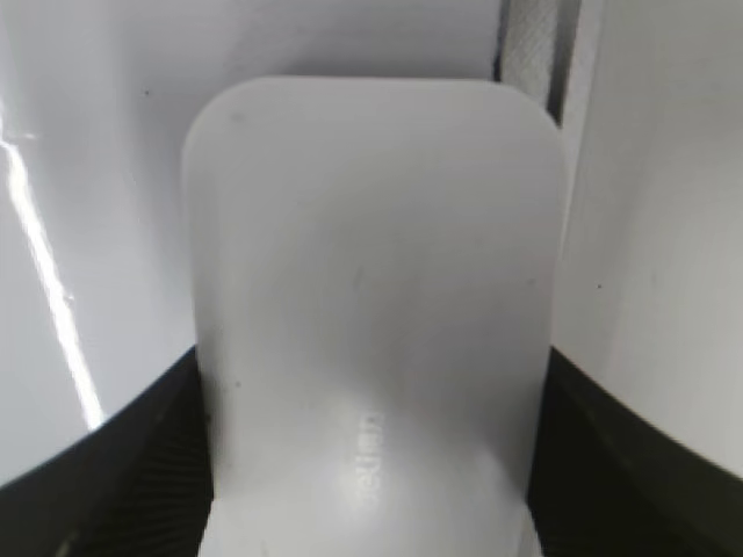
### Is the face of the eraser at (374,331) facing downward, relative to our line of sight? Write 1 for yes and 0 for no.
1

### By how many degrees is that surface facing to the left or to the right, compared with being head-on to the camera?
1° left

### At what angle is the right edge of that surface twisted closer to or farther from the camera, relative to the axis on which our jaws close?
3° closer

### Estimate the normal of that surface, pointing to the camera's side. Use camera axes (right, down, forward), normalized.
x=-0.02, y=0.32, z=-0.95

